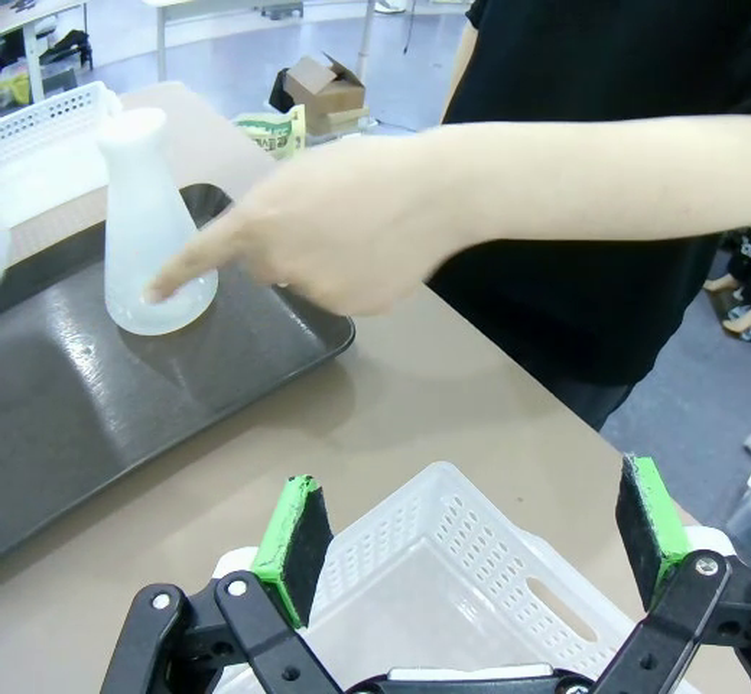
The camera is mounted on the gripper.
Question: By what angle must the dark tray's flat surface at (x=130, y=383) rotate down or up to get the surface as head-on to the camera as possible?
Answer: turn it down by 39 degrees

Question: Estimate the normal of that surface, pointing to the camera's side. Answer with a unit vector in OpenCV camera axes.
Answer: [0.07, -0.65, -0.76]

